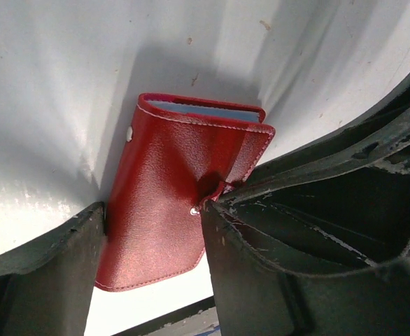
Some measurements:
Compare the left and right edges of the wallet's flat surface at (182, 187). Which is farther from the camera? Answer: right
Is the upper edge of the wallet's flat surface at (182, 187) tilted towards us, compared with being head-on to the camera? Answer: yes
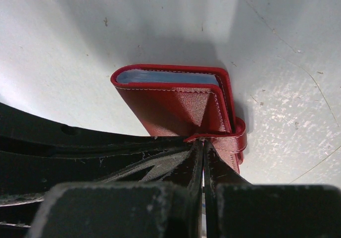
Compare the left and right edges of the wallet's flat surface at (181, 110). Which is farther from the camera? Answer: left
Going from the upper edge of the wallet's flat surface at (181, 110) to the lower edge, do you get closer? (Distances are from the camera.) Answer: no
